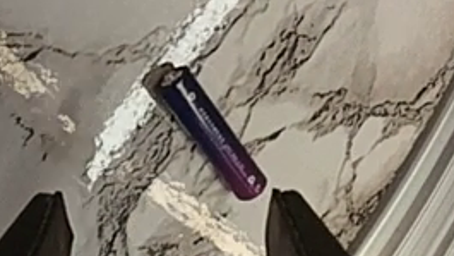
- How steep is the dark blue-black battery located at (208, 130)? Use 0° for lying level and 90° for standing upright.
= 4°.
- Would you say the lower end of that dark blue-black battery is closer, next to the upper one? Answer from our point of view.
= No.
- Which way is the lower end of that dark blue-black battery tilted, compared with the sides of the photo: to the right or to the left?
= To the right.
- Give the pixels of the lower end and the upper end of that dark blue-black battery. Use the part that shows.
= (258, 195) and (159, 64)
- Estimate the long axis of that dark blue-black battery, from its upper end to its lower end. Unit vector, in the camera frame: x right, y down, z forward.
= (0.55, 0.75, 0.38)
